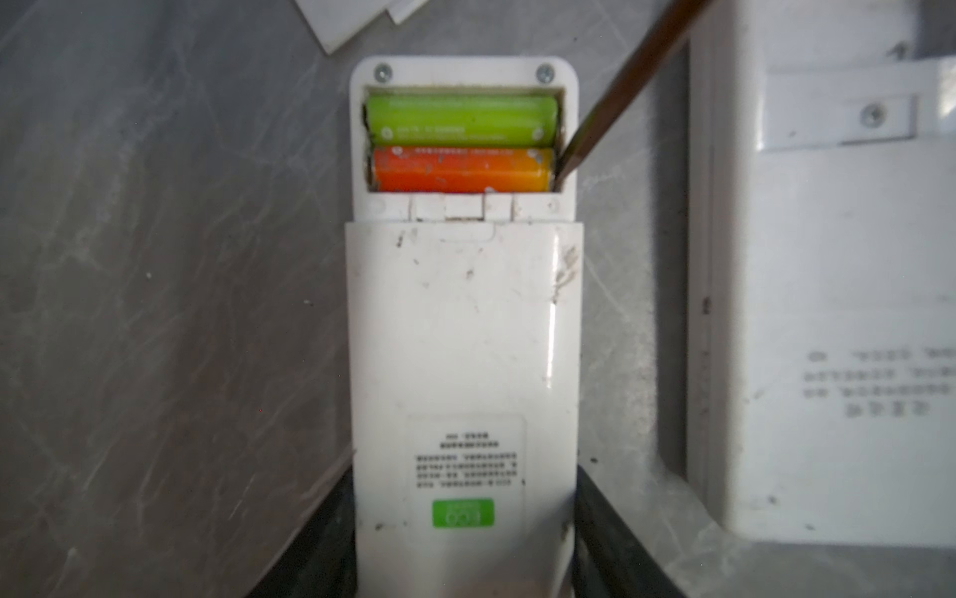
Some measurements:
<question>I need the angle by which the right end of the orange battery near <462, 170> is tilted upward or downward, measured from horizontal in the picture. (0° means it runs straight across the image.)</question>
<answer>2° down</answer>
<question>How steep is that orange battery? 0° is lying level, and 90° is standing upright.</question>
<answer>6°</answer>
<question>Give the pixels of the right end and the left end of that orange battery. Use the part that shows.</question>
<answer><552, 174> and <370, 167></answer>
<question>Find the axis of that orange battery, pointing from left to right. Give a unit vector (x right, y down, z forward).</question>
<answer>[1.00, 0.04, 0.04]</answer>
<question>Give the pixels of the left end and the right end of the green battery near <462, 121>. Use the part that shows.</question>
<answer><366, 121> and <558, 121></answer>
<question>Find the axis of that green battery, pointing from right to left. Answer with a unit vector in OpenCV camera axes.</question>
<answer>[-1.00, 0.02, -0.06]</answer>
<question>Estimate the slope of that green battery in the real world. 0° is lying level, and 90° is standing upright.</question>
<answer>8°</answer>
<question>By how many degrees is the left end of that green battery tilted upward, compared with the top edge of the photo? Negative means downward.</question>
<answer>0</answer>
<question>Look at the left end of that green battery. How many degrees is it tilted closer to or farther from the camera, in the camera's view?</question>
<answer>1° closer</answer>
